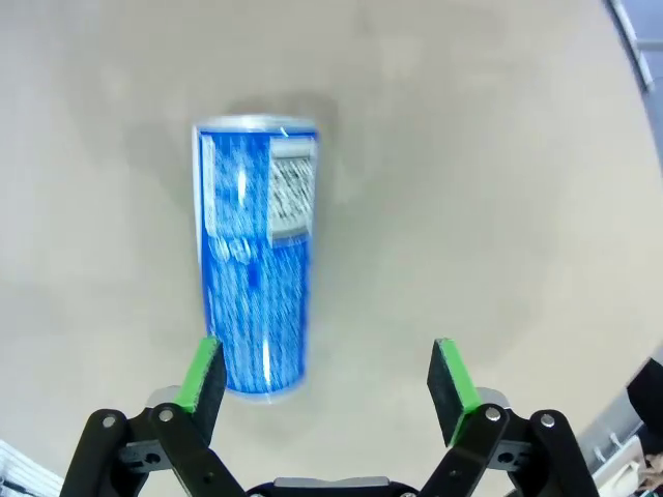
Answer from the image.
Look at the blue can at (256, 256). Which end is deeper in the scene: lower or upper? The lower end
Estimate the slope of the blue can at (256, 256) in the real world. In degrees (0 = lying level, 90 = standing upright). 1 degree
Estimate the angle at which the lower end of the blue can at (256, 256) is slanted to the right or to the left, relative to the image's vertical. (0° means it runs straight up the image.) To the right by 3 degrees
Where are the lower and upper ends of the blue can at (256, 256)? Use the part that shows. (268, 396) and (251, 115)
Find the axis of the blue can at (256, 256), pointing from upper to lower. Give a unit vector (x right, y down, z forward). (-0.02, 0.93, 0.37)
